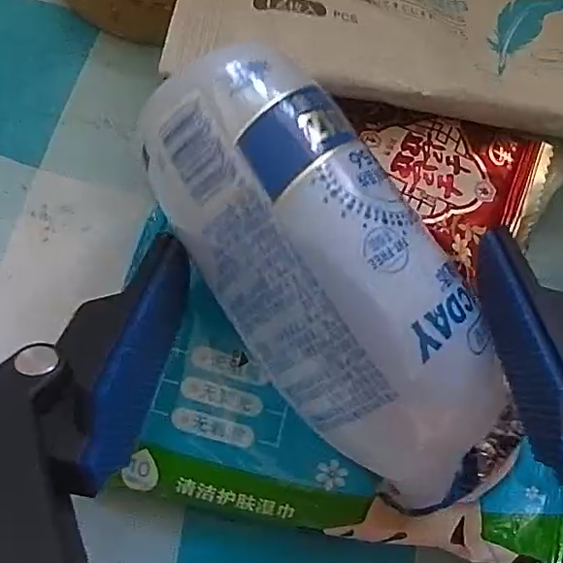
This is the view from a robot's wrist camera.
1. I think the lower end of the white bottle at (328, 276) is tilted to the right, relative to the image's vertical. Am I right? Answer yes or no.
Yes
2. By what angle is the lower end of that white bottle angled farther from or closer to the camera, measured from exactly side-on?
Farther from the camera by 2 degrees
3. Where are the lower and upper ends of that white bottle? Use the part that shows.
(476, 477) and (189, 64)
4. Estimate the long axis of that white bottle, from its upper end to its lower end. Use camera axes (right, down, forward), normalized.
(0.55, 0.83, -0.01)
